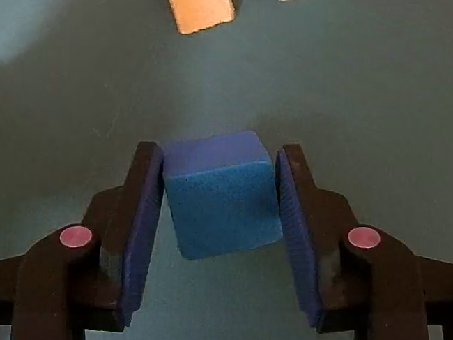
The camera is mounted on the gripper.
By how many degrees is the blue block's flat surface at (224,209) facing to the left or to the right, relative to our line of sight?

11 degrees right.

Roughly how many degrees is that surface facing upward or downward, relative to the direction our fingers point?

8 degrees up.

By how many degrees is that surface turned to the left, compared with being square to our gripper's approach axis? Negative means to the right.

-8

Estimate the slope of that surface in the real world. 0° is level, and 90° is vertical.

54 degrees.

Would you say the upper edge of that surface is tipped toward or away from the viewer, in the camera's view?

Toward.

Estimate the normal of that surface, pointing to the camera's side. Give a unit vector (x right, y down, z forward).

x=0.16, y=0.40, z=-0.90

